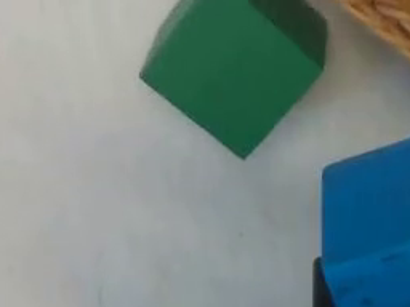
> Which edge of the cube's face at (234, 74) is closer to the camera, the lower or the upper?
the upper edge
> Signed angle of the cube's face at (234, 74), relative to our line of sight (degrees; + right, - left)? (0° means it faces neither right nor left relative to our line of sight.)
-7
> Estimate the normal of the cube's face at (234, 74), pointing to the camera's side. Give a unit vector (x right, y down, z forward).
[-0.13, 0.49, -0.86]
